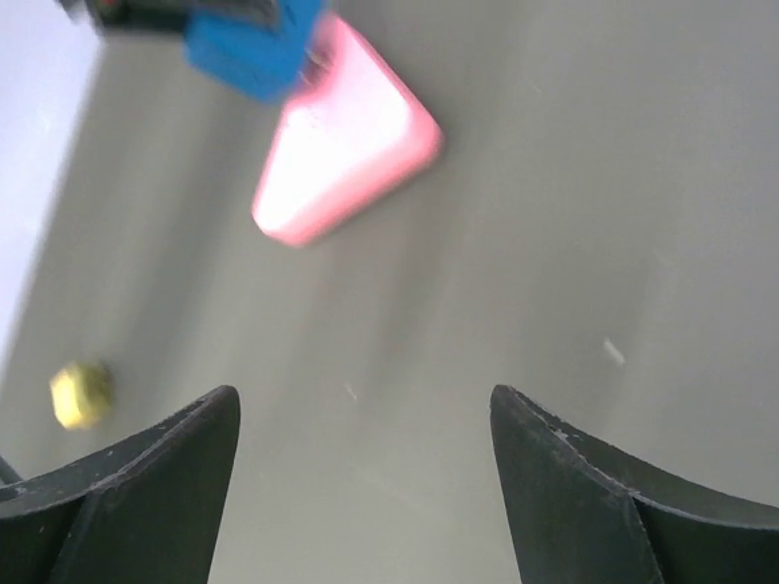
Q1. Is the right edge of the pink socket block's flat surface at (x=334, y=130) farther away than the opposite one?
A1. no

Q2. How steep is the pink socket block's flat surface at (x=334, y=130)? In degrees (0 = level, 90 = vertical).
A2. 6°

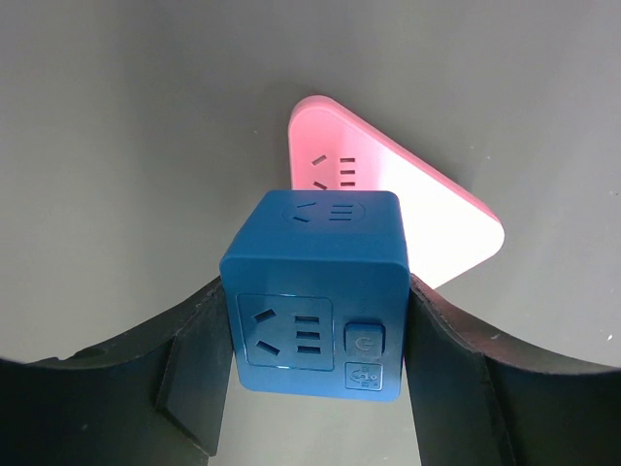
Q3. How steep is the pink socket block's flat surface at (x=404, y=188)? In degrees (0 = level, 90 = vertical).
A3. 10°

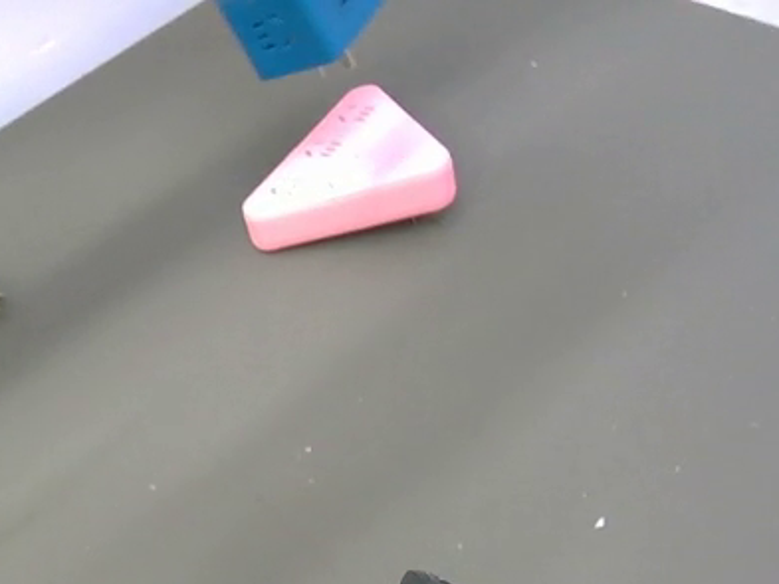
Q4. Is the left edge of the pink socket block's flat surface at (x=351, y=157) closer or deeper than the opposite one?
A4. deeper

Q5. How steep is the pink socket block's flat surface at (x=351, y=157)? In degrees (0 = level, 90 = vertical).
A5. 9°

